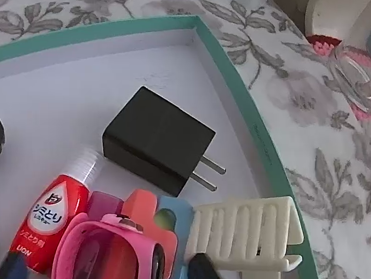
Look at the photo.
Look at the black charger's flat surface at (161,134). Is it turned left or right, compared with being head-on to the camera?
right
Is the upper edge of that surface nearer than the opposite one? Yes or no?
no
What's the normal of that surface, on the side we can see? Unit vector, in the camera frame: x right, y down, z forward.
[0.24, -0.46, -0.85]
